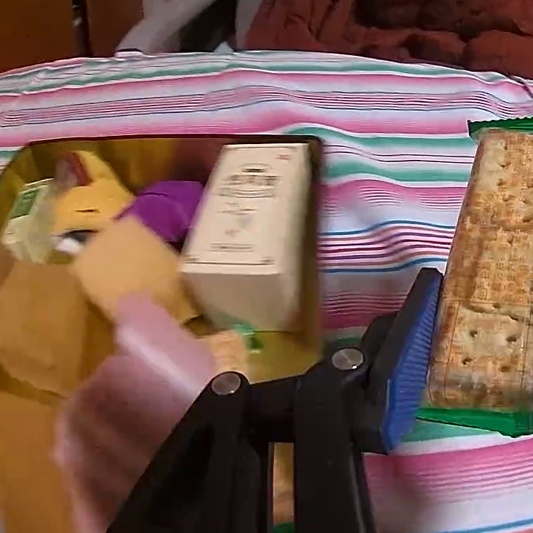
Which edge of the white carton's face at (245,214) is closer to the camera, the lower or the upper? Lower.
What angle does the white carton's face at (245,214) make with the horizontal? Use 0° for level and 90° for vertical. 1°.
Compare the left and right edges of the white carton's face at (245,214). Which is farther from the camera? Left.
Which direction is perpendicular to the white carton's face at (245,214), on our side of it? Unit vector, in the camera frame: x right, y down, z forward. [-0.20, -0.62, -0.76]
